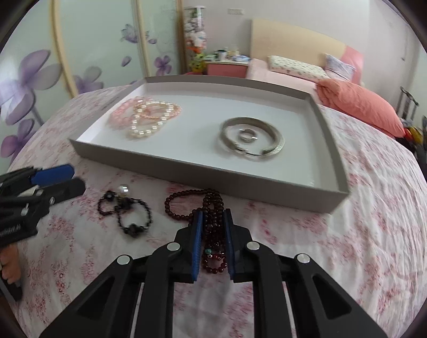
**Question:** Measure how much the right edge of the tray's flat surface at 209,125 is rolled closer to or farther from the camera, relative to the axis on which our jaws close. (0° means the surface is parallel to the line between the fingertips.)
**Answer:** closer to the camera by 1°

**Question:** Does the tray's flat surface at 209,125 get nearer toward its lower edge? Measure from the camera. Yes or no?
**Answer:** yes

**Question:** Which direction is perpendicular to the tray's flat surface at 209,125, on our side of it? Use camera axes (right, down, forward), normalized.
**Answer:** x=-0.02, y=-0.64, z=-0.77

